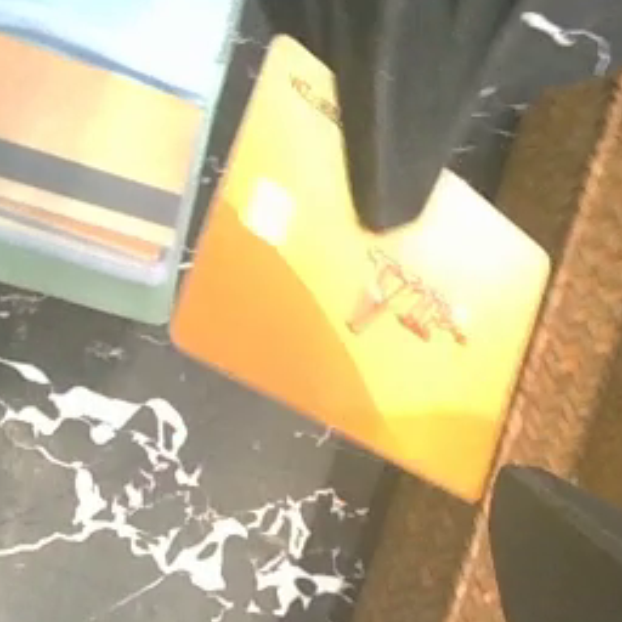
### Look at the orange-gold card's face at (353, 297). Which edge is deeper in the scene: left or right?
Right.

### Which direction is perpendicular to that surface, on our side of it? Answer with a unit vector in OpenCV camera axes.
[0.66, 0.07, -0.75]

